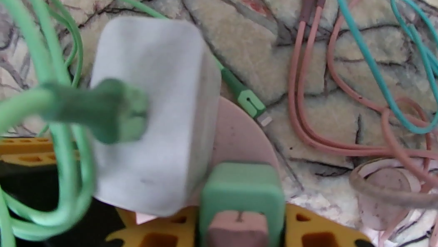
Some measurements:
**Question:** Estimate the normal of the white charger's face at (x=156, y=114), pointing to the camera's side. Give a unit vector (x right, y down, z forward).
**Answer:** (-0.03, -0.01, -1.00)

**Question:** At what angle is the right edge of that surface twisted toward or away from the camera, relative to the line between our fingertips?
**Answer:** 3 deg away

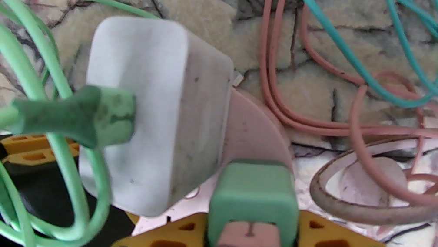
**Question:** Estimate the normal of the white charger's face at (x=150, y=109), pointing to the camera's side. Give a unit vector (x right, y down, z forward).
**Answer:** (-0.22, 0.10, -0.97)

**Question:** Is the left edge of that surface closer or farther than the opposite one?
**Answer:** Farther

